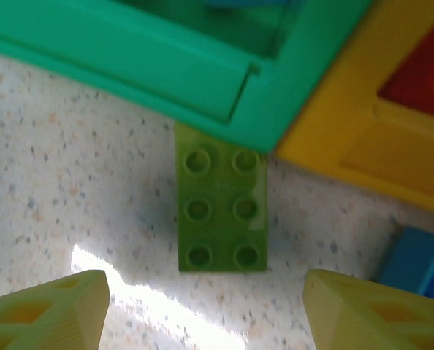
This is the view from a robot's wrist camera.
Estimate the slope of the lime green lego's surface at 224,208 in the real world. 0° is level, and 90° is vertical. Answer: 0°
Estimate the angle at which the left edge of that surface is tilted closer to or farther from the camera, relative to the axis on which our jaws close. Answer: farther from the camera by 2°
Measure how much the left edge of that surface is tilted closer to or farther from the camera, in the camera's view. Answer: closer to the camera by 2°
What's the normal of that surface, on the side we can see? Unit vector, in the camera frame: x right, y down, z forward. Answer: x=0.02, y=0.05, z=-1.00
